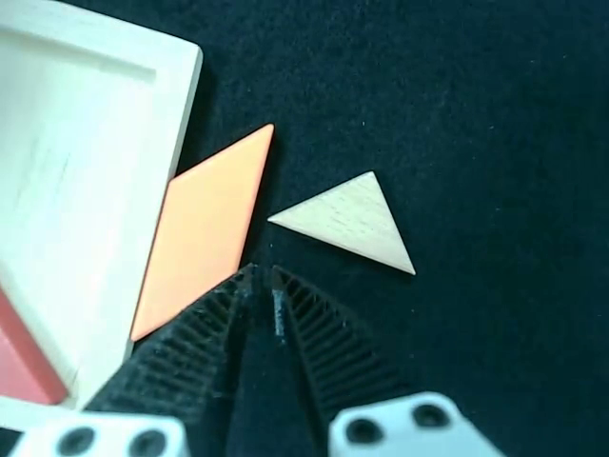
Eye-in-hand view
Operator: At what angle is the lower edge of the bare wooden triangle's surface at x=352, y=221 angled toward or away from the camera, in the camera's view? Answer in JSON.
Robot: {"direction": "away", "degrees": 5}
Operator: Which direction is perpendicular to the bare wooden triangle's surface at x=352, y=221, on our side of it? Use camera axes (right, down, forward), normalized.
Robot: [0.06, 0.10, -0.99]
